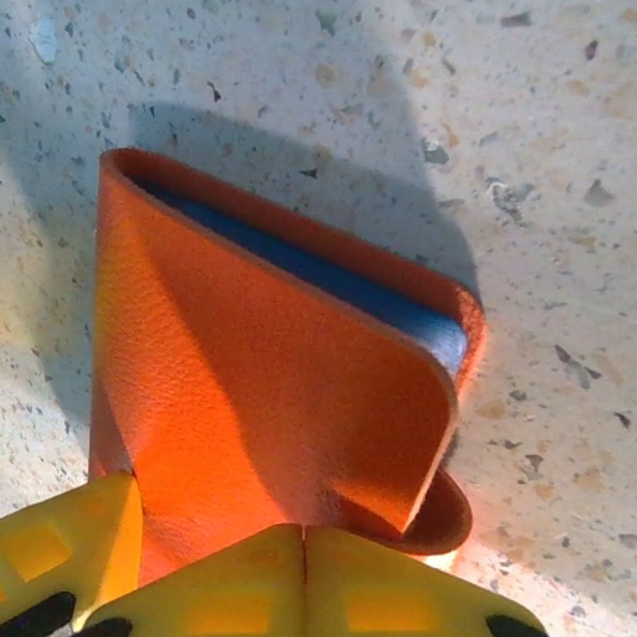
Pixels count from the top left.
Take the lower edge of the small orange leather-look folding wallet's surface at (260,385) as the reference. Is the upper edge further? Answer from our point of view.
No
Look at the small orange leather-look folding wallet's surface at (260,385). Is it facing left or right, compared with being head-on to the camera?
Left
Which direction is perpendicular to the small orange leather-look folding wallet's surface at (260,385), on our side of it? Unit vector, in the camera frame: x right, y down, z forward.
x=-0.44, y=0.32, z=-0.84
